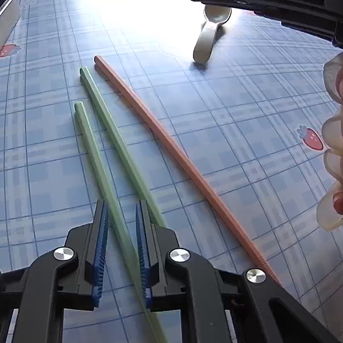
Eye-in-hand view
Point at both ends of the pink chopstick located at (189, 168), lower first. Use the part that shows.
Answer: (275, 284) and (95, 56)
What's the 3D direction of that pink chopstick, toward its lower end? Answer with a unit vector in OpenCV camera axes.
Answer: x=0.58, y=0.76, z=-0.29
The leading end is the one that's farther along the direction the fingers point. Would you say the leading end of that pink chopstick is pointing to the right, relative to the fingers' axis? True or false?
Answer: False
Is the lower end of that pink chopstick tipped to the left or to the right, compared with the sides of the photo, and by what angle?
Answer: Right by 38°
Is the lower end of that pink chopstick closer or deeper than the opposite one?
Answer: Closer
